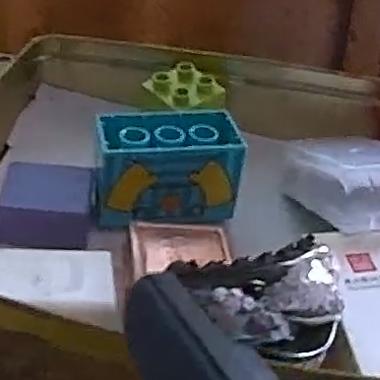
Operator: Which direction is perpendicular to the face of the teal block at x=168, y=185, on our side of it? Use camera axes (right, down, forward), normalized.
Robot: [0.24, 0.58, -0.78]
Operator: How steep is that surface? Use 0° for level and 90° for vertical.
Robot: 90°
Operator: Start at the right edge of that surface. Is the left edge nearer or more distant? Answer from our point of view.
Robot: nearer
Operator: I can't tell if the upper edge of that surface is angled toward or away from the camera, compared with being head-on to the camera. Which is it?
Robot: toward
